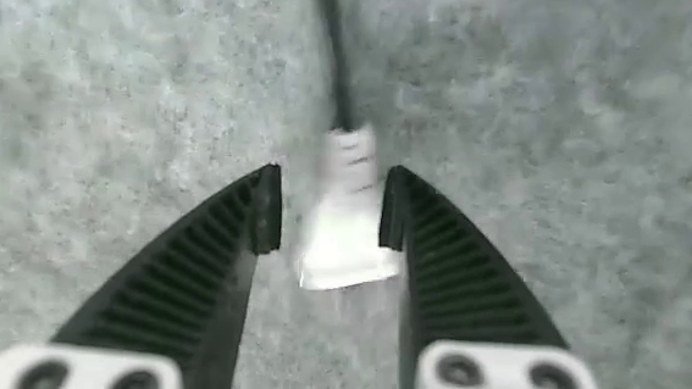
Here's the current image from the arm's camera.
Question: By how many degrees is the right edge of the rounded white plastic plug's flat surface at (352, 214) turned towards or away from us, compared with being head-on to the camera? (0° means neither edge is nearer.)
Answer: 1 deg towards

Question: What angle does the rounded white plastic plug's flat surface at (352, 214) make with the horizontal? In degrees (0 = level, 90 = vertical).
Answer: 6 deg

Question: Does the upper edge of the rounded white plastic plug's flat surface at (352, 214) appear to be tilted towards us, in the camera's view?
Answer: yes

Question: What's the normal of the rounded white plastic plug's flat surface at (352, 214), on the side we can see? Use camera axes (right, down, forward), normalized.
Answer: x=-0.03, y=0.42, z=-0.91

